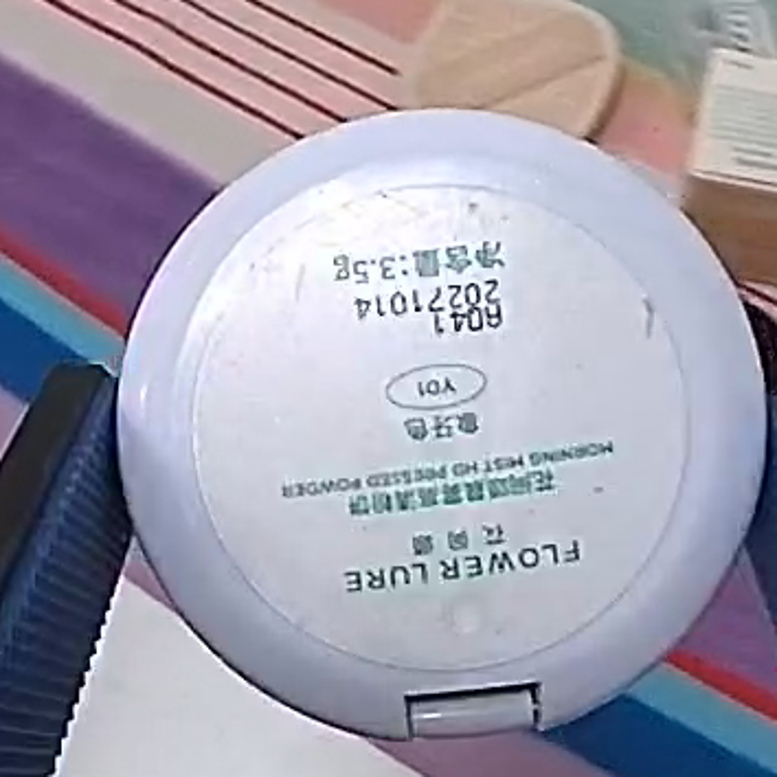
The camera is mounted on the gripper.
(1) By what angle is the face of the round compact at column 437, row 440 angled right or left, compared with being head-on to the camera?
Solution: 0°
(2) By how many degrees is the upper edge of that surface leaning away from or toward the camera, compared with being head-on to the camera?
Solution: 7° away
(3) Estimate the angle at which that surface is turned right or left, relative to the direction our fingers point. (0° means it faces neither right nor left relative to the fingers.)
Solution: 1° left
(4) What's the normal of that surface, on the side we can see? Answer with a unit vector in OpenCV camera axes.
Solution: (-0.04, -0.15, -0.99)
